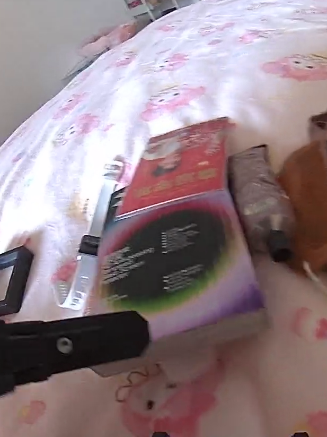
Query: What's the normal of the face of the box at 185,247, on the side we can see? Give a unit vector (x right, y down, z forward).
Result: [-0.38, -0.74, -0.56]
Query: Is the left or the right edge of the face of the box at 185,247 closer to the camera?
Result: The right edge.
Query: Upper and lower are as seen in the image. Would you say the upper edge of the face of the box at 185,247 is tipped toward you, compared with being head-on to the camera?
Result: No.
